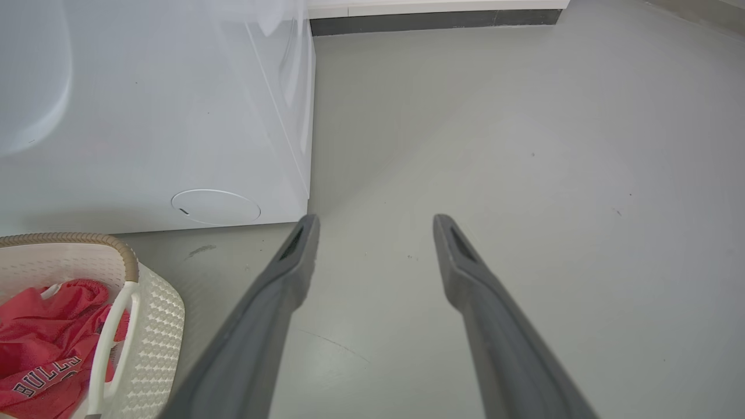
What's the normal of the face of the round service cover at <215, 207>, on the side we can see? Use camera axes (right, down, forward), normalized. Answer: [0.09, 0.88, -0.47]
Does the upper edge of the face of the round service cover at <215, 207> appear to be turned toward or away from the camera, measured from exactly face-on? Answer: Toward
